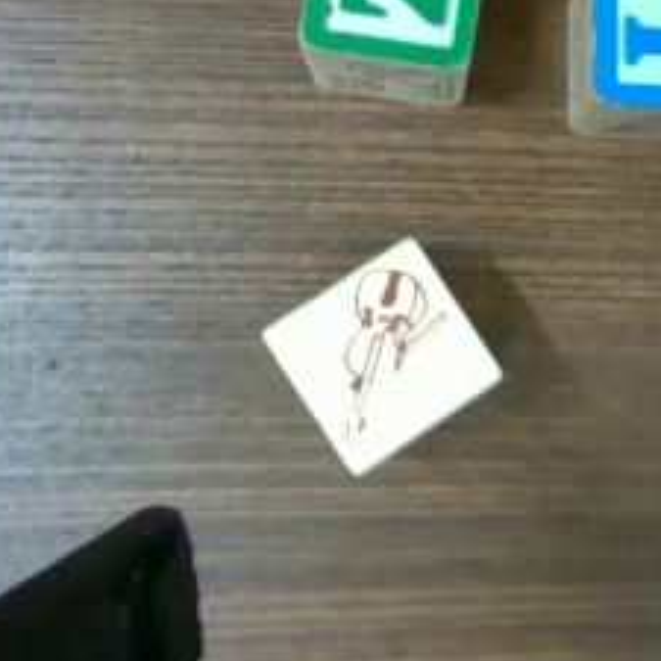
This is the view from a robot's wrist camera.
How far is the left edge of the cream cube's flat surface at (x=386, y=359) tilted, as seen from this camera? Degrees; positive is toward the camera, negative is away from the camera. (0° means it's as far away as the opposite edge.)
0
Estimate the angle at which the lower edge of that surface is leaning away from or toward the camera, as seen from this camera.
4° away
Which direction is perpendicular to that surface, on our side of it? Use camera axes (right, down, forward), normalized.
(-0.05, 0.04, -1.00)
